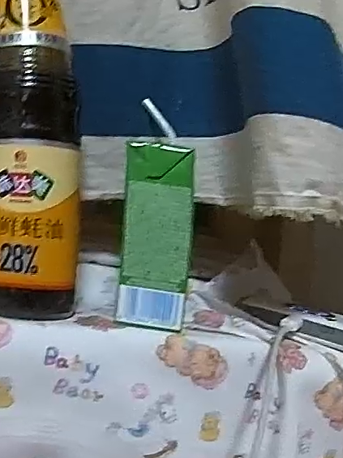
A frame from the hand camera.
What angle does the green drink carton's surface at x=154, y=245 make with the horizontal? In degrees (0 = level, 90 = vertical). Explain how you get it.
Normal (right, down, forward): (0.11, -0.01, -0.99)
Up: (0.08, -1.00, 0.06)
Result: 88 degrees
